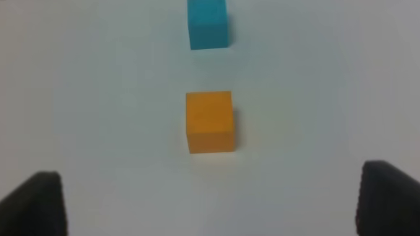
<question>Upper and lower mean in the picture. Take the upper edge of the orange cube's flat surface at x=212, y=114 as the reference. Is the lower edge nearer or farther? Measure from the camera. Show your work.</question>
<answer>Normal (right, down, forward): x=-0.03, y=-0.48, z=-0.87
Result: Nearer.</answer>
